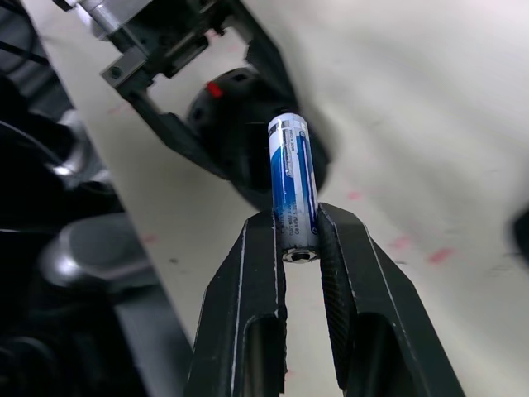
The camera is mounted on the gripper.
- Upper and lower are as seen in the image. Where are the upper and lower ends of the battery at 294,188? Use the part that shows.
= 286,113 and 302,262
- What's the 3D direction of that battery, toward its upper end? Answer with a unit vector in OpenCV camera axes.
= x=-0.03, y=-0.81, z=0.59
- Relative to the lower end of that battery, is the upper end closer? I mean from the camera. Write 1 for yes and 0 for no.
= 0
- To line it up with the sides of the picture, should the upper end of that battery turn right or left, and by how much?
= turn it right by 6 deg
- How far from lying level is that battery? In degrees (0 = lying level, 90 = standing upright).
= 18 deg
